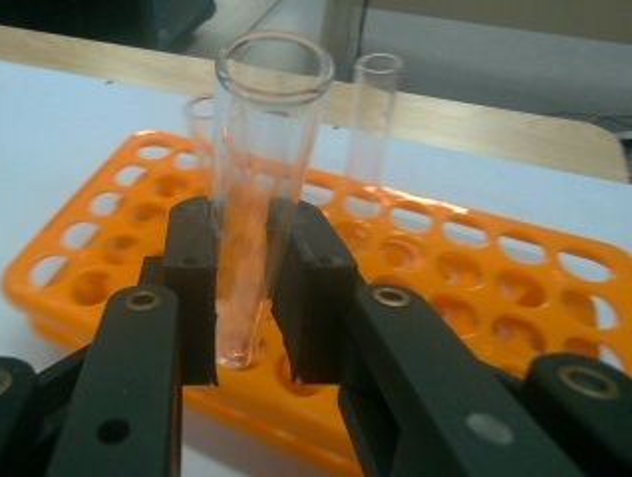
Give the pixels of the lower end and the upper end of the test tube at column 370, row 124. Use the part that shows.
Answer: column 361, row 188 and column 380, row 54
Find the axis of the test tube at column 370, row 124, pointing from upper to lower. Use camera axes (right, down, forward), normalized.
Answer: (-0.02, 0.62, 0.78)
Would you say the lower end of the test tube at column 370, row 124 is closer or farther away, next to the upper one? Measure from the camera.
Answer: Farther away
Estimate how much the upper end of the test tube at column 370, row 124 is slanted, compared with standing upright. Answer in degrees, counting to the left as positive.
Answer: 6
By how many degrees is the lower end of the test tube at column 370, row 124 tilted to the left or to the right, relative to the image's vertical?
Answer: Left by 8 deg
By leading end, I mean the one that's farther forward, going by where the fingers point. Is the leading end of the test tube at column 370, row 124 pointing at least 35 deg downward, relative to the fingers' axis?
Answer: Yep
